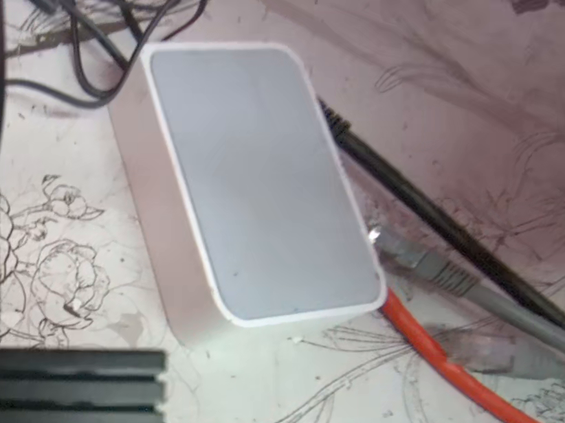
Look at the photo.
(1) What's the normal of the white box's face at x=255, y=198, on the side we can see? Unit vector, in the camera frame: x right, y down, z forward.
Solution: x=0.65, y=-0.49, z=-0.58
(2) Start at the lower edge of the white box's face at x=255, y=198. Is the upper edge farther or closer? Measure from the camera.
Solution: farther
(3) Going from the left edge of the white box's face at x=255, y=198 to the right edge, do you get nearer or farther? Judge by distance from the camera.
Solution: farther
